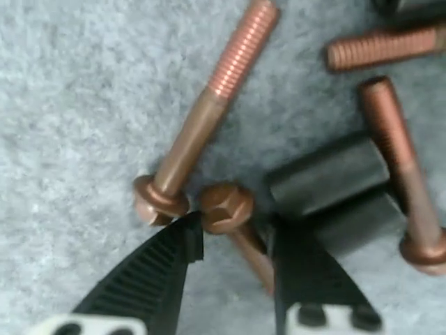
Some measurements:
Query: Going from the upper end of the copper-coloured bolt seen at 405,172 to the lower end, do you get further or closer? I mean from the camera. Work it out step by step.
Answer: Ends: lower 437,274; upper 376,77
Axis, upper to lower (right, down, forward): (0.46, 0.81, 0.35)
Result: further
